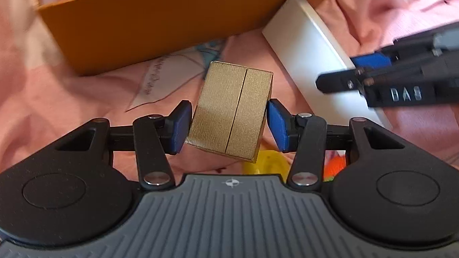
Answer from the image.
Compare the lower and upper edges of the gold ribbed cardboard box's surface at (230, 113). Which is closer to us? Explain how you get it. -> Normal (right, down, forward): [-0.08, -0.25, -0.96]
Result: The lower edge.
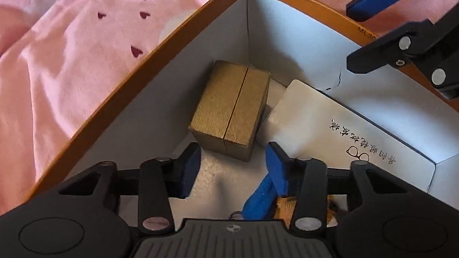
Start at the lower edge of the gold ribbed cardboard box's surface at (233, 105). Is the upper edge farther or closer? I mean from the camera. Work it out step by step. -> Normal (right, down, forward): [-0.04, -0.32, -0.95]
Result: Farther.
